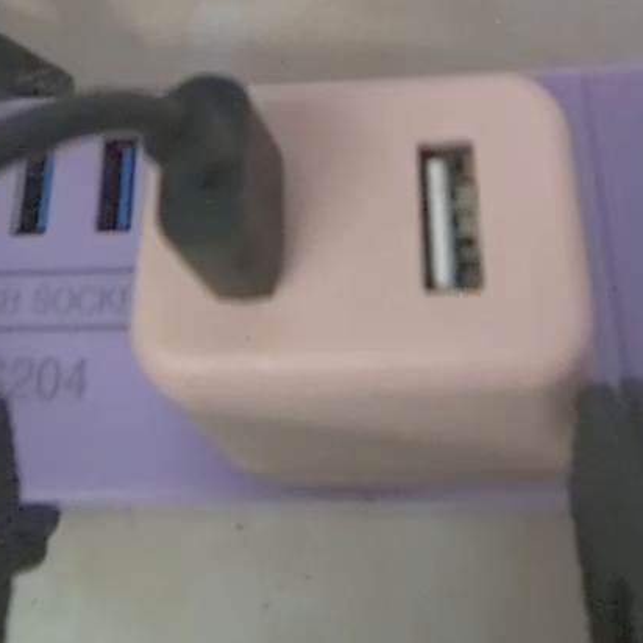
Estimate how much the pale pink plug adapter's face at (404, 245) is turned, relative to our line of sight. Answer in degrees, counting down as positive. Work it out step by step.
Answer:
Normal (right, down, forward): [-0.16, -0.19, -0.97]
Result: -14
